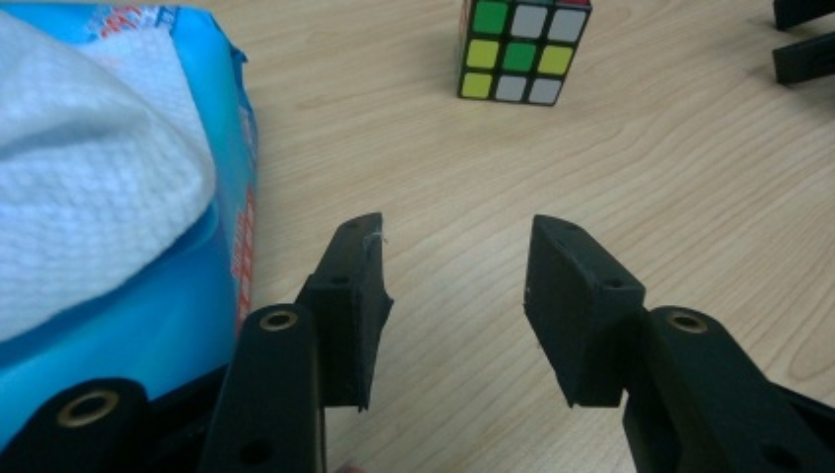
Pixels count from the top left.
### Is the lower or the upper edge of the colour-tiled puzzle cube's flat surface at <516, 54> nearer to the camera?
The upper edge

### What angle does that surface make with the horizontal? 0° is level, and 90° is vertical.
90°

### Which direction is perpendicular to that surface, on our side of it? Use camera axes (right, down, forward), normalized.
(-0.04, 0.82, -0.58)

